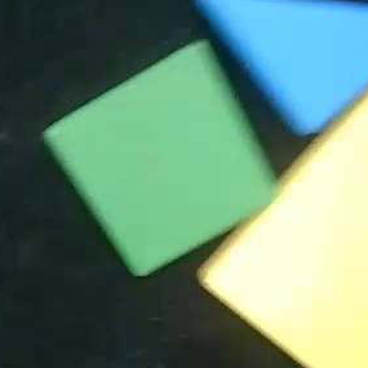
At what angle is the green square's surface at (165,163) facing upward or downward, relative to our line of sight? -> down by 8°
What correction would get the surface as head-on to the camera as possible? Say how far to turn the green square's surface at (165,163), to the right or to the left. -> turn it left by 4°
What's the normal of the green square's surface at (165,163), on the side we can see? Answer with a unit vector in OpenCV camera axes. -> [0.10, 0.17, -0.98]
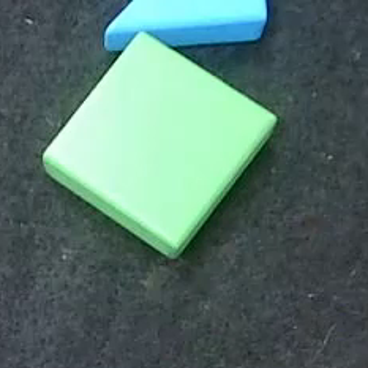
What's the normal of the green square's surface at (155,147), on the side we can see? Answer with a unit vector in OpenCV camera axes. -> [0.08, -0.38, -0.92]
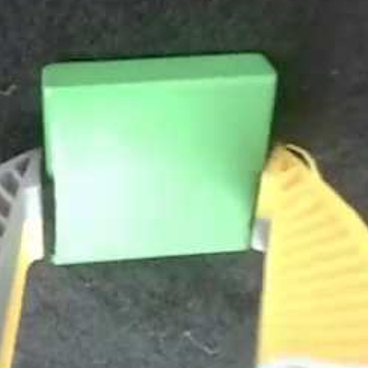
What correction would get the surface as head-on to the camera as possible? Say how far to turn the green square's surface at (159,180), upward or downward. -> turn it up by 37°
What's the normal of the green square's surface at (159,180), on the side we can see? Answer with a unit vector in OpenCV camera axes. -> [0.18, 0.60, -0.78]
